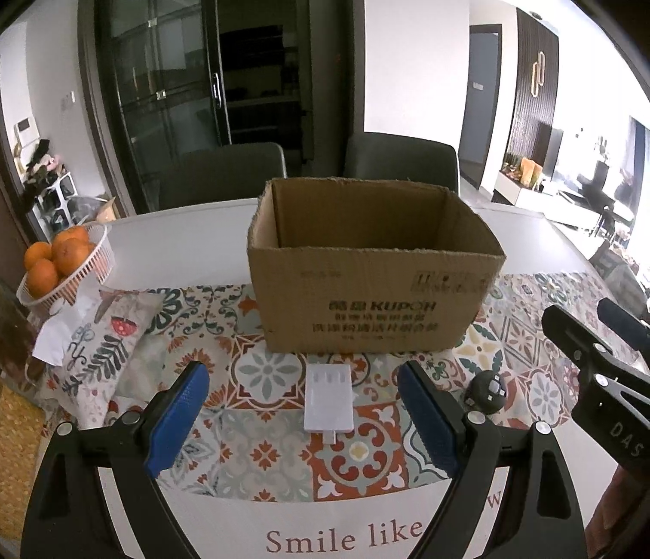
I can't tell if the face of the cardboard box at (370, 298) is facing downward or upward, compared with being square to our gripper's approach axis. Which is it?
Down
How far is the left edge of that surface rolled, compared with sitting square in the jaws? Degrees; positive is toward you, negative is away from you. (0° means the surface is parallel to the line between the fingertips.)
-3
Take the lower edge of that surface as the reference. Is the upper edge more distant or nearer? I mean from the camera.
Nearer
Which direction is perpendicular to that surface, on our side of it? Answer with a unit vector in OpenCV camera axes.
x=0.00, y=0.69, z=-0.72
